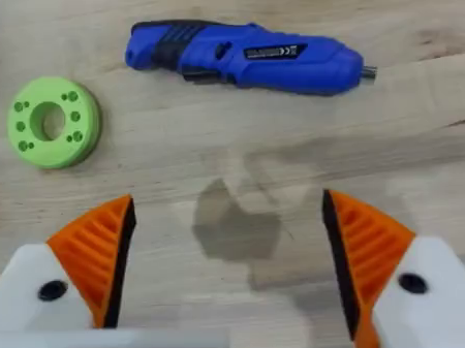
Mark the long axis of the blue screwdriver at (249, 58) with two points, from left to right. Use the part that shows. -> (126, 41) and (376, 75)
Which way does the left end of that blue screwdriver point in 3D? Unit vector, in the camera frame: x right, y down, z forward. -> x=-0.96, y=-0.20, z=0.19
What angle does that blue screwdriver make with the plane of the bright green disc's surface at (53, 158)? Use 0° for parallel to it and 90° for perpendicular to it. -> 3 deg
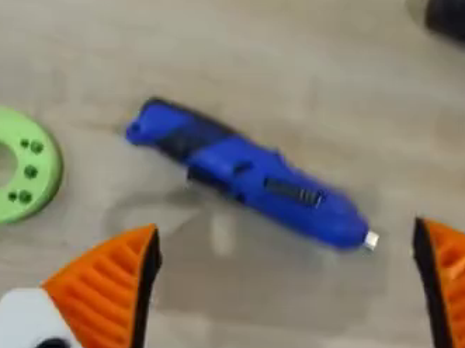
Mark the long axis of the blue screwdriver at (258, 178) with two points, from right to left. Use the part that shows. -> (375, 245) and (137, 110)
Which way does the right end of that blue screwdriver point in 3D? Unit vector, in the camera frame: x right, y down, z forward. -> x=0.87, y=0.50, z=-0.03
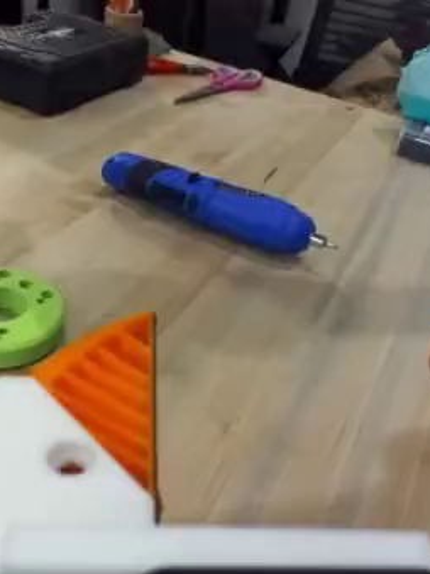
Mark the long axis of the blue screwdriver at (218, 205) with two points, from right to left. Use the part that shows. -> (335, 247) and (103, 164)
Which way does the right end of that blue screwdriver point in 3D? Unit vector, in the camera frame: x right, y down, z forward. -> x=0.89, y=0.37, z=-0.27
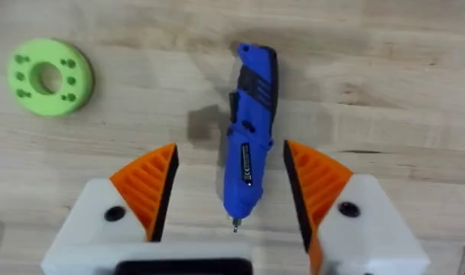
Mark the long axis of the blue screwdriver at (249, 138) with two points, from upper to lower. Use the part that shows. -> (262, 45) and (236, 232)
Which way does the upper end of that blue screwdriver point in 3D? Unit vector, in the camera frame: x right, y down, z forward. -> x=0.13, y=-0.98, z=-0.15
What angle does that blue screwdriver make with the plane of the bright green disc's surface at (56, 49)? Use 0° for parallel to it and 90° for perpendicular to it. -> 2 deg
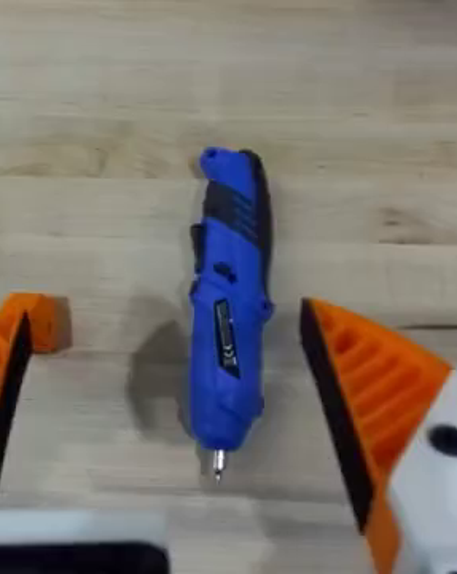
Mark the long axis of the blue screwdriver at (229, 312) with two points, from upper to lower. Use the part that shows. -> (240, 149) and (217, 480)
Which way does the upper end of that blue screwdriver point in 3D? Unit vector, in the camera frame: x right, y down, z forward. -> x=0.07, y=-0.98, z=0.17
